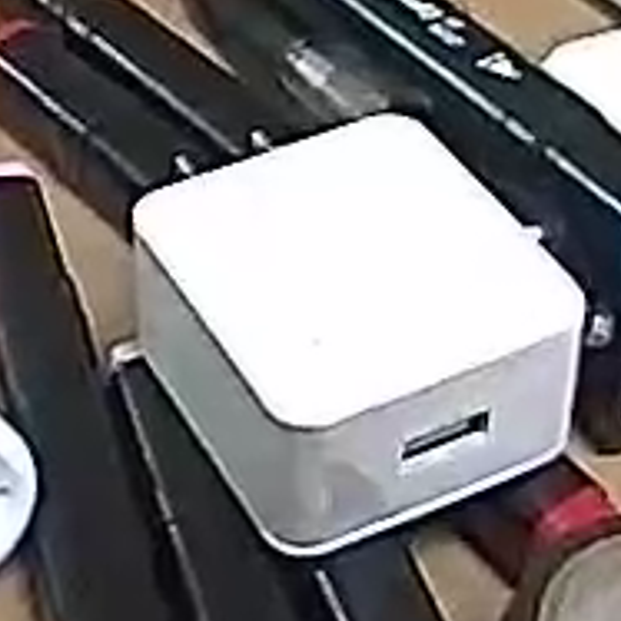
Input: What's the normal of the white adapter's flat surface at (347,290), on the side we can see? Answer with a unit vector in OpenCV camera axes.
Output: x=0.01, y=-0.74, z=-0.67
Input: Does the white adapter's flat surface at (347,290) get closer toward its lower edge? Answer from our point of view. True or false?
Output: true
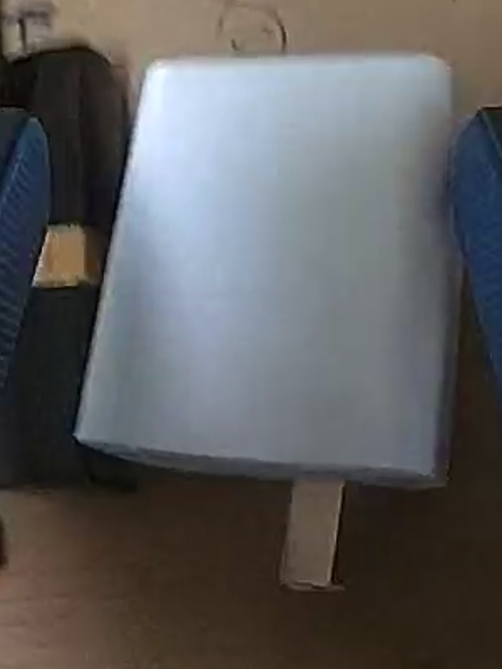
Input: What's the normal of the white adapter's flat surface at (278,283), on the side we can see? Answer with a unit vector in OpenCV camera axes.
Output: x=-0.24, y=-0.18, z=-0.95
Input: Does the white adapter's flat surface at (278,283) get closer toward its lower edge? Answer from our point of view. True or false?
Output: true
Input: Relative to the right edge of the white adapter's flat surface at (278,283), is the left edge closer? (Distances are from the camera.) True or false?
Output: false
